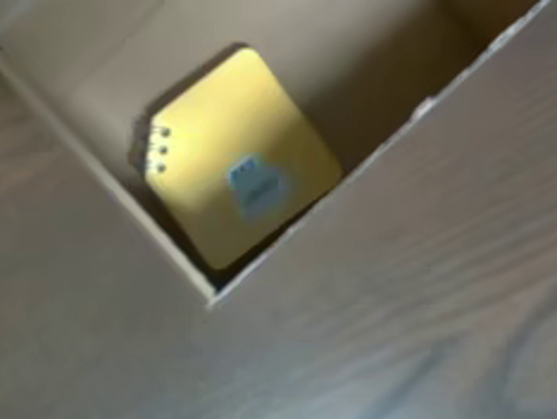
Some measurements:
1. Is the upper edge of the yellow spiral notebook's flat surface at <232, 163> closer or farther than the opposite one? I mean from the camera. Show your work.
Normal (right, down, forward): x=0.17, y=-0.15, z=-0.97
Result: farther
